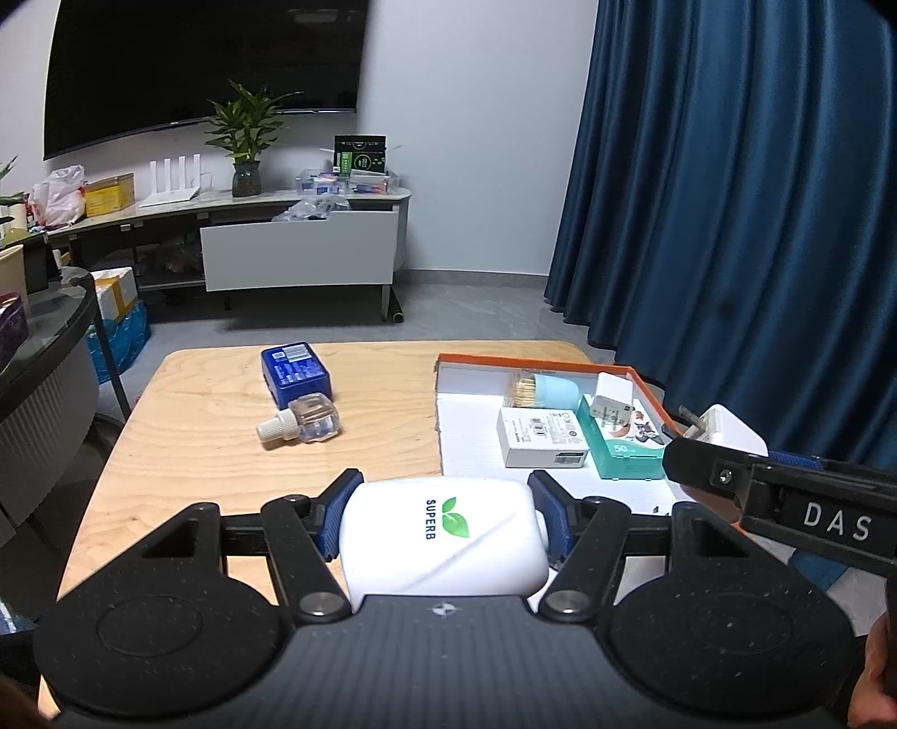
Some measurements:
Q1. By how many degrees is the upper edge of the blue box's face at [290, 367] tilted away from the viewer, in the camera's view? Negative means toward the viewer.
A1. 59

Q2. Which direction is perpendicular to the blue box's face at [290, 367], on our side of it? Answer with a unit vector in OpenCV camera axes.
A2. x=0.08, y=-0.86, z=-0.51

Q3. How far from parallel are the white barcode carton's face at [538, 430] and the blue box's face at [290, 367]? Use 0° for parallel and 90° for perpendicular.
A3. 3 degrees.

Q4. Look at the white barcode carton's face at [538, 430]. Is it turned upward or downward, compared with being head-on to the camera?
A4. Up.

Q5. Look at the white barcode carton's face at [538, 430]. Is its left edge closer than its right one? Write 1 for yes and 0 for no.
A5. 1

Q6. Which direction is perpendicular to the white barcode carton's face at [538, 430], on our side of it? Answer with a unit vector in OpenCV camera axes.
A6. x=0.10, y=-0.83, z=-0.55

